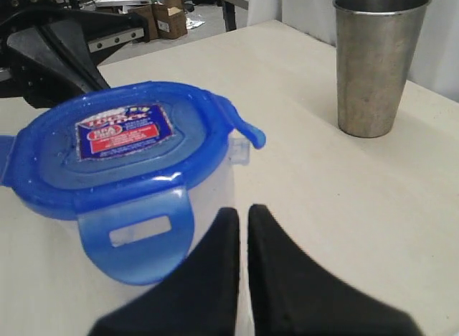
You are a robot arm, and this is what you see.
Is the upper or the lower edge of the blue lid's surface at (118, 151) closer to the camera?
Lower.
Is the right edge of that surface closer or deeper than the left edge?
Closer.
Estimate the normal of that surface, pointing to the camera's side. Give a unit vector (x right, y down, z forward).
x=-0.12, y=-0.76, z=-0.64
